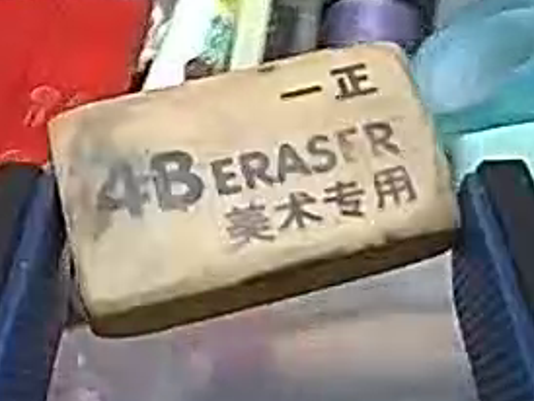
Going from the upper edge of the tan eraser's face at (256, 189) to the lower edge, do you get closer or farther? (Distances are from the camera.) Closer
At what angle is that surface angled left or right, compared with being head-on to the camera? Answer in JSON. {"direction": "right", "degrees": 2}
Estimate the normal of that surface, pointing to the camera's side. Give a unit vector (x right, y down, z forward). x=0.04, y=-0.34, z=-0.94
